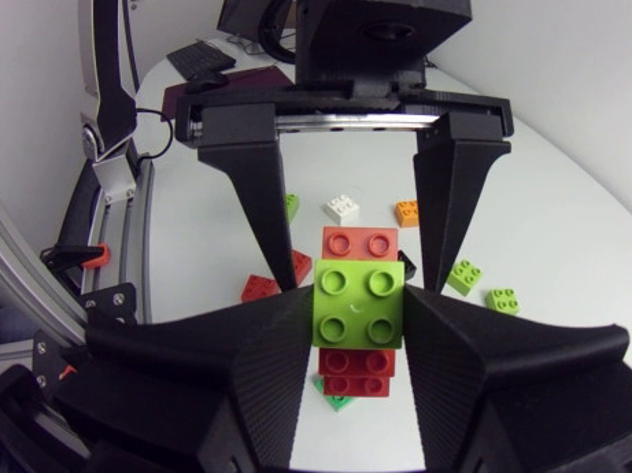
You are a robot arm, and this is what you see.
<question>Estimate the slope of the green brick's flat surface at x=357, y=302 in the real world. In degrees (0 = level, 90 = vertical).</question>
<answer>36°.</answer>
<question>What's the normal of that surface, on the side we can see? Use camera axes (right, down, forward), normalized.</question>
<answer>[-0.14, -0.11, -0.98]</answer>
